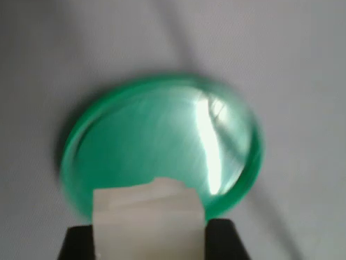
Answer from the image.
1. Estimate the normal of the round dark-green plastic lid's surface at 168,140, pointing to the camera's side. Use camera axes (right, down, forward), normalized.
[0.23, 0.54, -0.81]
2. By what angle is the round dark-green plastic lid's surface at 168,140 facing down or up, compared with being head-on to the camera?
35 deg down
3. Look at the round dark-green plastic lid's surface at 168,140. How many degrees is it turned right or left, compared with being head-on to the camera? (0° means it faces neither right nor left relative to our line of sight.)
15 deg right
